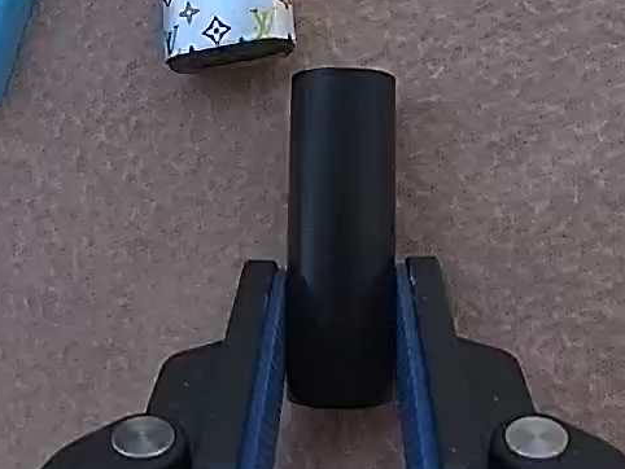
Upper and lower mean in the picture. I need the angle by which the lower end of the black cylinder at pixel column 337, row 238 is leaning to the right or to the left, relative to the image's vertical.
Right by 1 degree
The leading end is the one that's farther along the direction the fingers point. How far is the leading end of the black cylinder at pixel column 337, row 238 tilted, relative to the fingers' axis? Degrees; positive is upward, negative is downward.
65
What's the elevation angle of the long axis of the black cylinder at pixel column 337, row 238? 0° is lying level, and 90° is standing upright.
2 degrees
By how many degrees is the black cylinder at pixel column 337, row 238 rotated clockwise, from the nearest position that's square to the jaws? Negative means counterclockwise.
-1
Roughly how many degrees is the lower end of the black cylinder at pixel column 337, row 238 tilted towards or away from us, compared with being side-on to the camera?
Away by 1 degree
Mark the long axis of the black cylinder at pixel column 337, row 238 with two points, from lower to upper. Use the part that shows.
column 340, row 408 and column 334, row 66
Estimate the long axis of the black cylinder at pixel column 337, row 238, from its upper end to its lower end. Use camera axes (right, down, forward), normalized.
[0.01, 1.00, 0.01]
